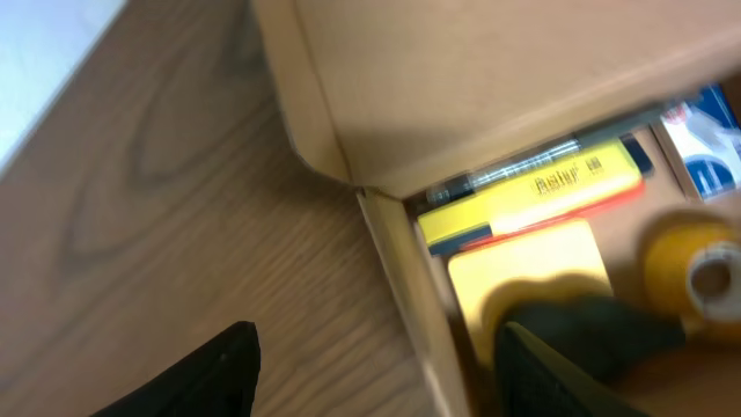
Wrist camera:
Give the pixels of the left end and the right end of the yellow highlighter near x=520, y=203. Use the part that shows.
x=424, y=237 and x=636, y=163
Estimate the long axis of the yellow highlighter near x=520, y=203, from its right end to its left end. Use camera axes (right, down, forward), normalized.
[-0.93, 0.34, 0.13]
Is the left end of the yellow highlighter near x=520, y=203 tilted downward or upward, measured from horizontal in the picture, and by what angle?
19° downward
